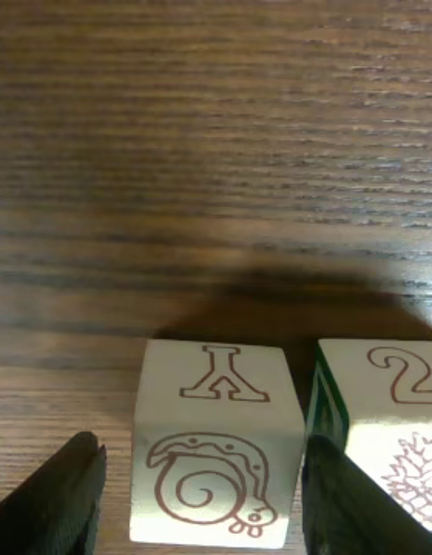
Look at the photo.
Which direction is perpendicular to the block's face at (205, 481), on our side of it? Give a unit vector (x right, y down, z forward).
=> x=0.04, y=0.30, z=-0.95
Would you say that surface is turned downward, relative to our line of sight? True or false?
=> True.
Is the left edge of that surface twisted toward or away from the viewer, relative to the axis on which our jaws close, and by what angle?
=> Toward the viewer by 1 degree.
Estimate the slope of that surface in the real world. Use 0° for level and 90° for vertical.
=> 4 degrees.
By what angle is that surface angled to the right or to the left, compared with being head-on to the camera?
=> To the right by 2 degrees.
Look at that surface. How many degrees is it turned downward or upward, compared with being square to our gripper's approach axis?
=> Upward by 7 degrees.
